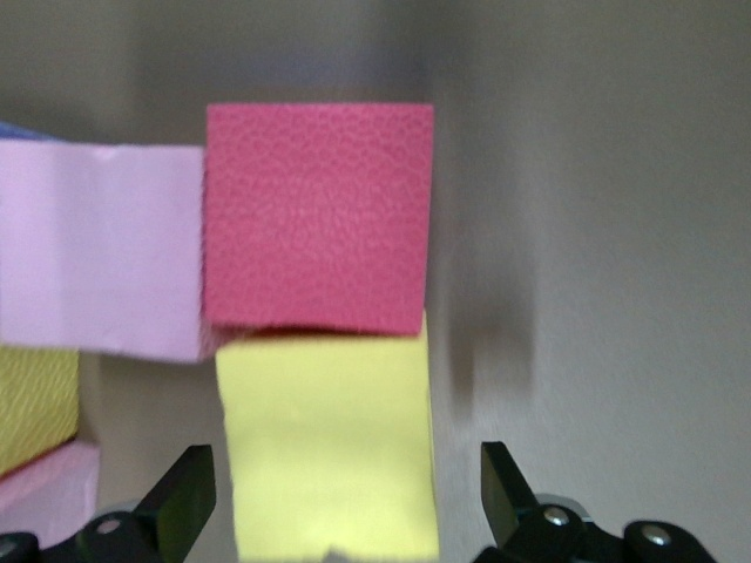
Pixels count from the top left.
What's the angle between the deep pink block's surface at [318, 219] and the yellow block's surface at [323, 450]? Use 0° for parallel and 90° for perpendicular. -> 3°
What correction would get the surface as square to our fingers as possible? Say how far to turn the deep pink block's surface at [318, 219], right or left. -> turn it 3° right
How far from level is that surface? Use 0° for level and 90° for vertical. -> 4°
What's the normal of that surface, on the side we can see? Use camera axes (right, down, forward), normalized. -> x=-0.05, y=0.11, z=-0.99
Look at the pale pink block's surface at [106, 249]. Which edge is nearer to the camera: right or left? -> right
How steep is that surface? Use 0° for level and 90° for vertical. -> 0°
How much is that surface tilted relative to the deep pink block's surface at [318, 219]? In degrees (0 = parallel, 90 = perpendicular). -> 3°
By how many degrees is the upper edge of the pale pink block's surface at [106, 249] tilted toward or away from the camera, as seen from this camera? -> 1° toward
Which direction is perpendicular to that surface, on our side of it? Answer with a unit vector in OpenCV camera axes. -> x=-0.10, y=0.07, z=-0.99
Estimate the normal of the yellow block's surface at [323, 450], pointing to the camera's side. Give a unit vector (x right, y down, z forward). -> x=-0.09, y=0.12, z=-0.99
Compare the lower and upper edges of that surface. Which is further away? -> lower
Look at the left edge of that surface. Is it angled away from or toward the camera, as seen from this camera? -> away
